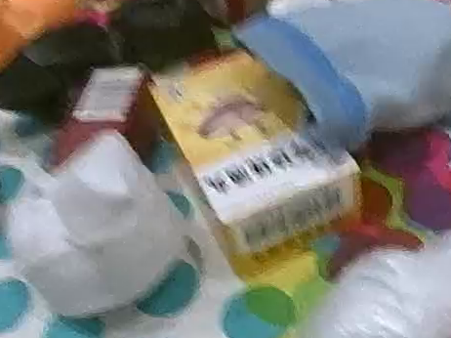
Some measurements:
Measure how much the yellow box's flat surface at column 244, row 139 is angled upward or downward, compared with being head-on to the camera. Up by 48 degrees
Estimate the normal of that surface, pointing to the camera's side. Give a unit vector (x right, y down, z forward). x=-0.17, y=-0.70, z=-0.69
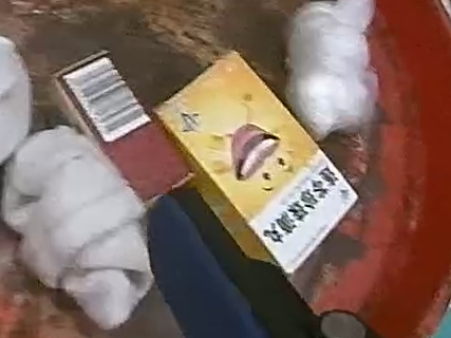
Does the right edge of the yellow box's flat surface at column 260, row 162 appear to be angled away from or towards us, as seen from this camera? Away
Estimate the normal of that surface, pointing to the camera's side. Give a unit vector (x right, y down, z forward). x=0.41, y=-0.35, z=-0.84
